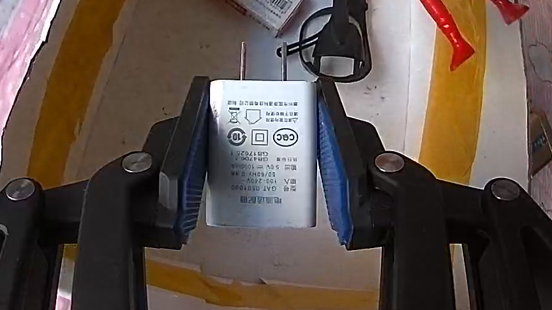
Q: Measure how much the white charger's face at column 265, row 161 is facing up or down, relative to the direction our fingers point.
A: 26° up
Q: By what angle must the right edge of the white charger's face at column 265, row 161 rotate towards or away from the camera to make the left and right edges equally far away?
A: 0°
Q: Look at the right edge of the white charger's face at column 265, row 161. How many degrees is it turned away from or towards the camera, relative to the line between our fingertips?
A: 2° towards
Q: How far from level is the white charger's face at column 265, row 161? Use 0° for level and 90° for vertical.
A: 23°
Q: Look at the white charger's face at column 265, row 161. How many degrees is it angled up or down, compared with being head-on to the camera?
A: 14° down
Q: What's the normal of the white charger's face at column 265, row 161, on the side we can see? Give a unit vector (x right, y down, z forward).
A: (0.02, 0.23, -0.97)
